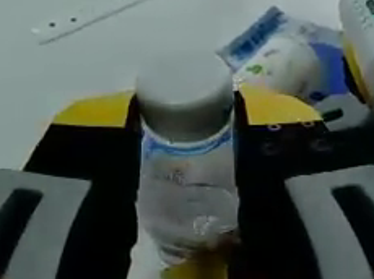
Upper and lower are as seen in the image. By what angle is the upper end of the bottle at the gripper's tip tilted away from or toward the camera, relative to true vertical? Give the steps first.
Ends: upper (183, 59); lower (193, 262)
Axis, lower to upper (right, down, forward): [-0.04, -0.83, -0.55]
Up: [-0.09, -0.62, -0.78]
Result: 18° away.
